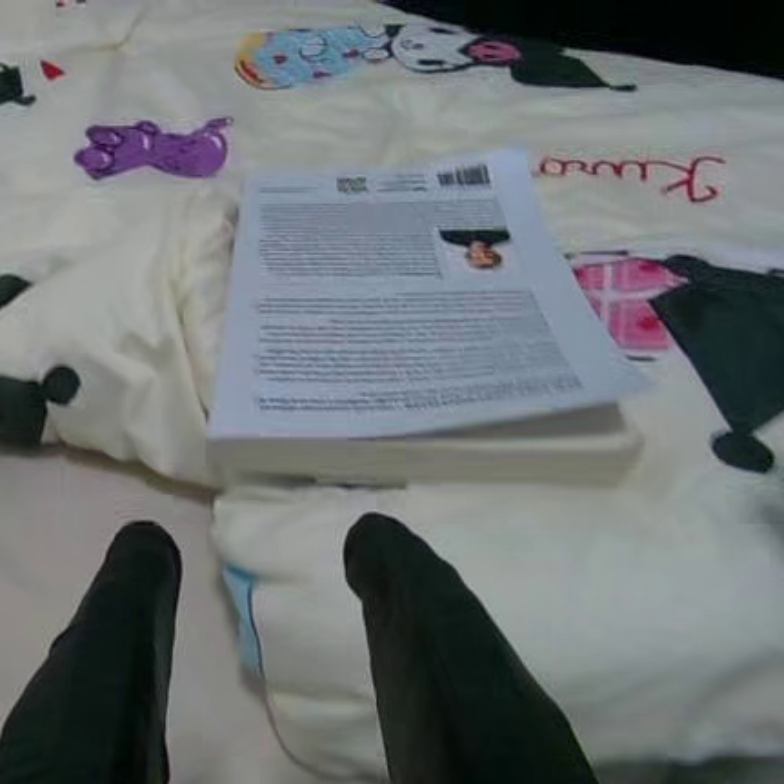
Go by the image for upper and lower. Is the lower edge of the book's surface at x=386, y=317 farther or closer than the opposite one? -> Closer
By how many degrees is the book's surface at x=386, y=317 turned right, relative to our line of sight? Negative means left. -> 6
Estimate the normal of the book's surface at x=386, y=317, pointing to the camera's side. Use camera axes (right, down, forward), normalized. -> x=0.08, y=-0.75, z=-0.65
